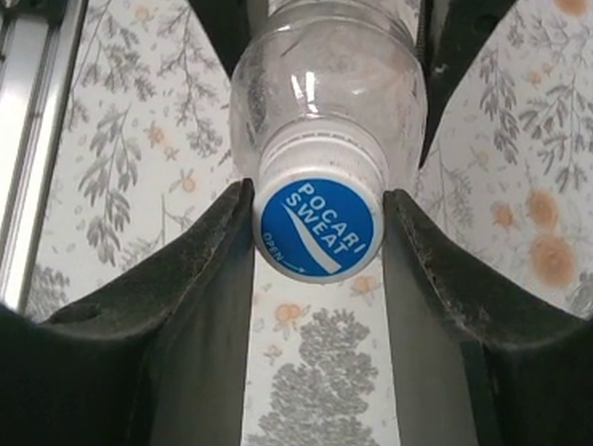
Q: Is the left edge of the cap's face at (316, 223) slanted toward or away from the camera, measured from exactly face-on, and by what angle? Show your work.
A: Normal (right, down, forward): [-0.08, 0.47, -0.88]
Result: 4° away from the camera
